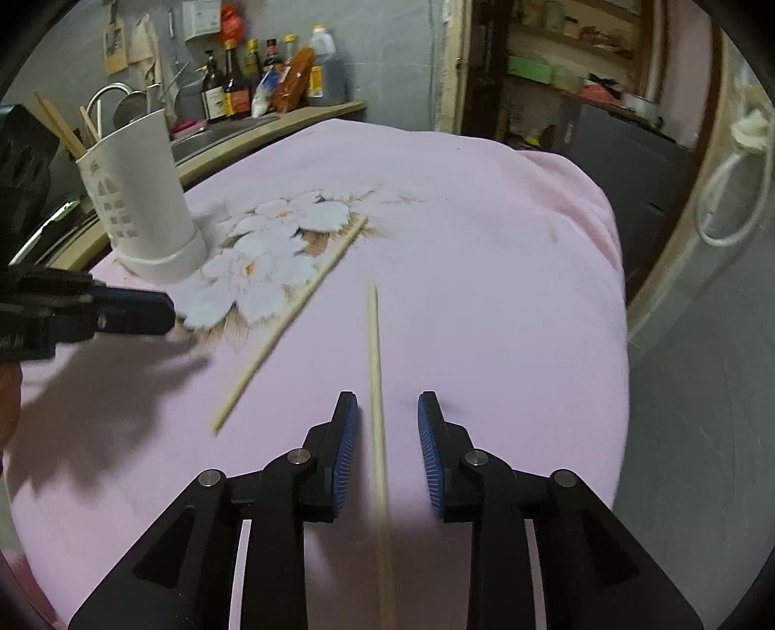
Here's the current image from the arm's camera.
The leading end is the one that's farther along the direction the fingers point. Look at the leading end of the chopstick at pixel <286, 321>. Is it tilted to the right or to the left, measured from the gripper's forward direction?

right

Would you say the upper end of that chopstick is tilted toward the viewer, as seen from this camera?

no

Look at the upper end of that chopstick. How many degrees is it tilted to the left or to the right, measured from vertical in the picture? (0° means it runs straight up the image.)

right by 36 degrees

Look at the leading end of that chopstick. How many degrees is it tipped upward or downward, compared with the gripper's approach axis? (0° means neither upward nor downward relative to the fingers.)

up by 36 degrees

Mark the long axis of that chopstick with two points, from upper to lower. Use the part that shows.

<368, 217> and <214, 431>

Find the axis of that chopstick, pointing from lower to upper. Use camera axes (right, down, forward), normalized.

(0.35, -0.70, 0.62)

